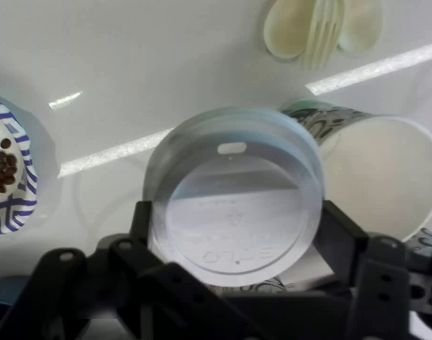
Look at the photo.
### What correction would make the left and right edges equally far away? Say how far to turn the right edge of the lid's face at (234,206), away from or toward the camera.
turn it toward the camera by 11°

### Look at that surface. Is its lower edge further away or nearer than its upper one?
further away

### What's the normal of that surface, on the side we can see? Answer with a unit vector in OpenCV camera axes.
(0.13, 0.38, -0.92)

